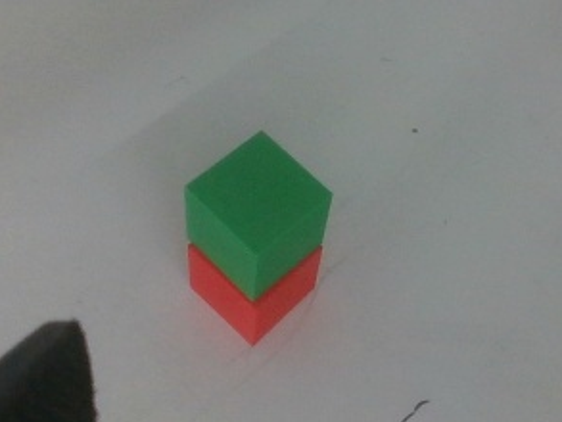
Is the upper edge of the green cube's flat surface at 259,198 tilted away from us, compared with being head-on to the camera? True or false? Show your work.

Normal (right, down, forward): x=0.09, y=-0.32, z=-0.94
Result: True

